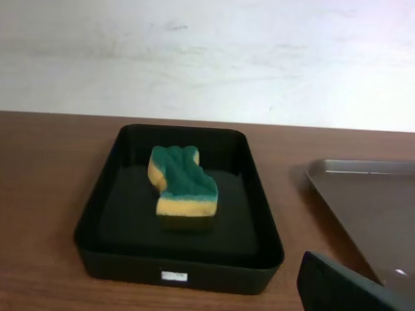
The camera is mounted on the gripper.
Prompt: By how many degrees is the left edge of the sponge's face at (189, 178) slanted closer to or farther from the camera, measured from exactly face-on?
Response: closer to the camera by 5°

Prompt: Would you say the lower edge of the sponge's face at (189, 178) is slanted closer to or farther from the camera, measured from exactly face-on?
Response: closer to the camera

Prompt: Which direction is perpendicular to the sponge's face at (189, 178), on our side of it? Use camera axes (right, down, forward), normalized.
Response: x=0.07, y=-0.84, z=-0.54

